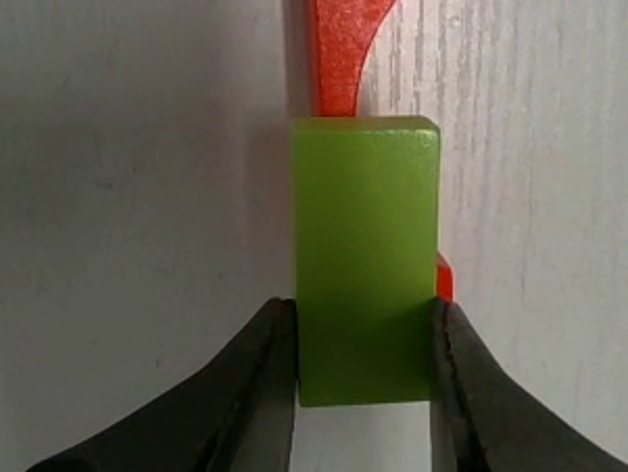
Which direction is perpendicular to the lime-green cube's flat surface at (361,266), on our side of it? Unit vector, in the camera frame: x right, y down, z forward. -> [-0.03, 0.28, -0.96]
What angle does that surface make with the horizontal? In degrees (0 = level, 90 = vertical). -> 6 deg
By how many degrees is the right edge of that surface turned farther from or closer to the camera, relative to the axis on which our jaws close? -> Farther from the camera by 4 deg
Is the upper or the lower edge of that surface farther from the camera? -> The lower edge
